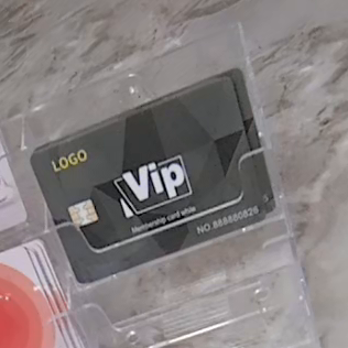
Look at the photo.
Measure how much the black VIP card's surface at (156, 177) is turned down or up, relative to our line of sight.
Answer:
down by 12 degrees
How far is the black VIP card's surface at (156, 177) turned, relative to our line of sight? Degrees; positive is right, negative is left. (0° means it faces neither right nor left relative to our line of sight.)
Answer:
-5
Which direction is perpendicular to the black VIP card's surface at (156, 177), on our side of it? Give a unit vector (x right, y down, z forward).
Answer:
(-0.07, 0.21, -0.98)
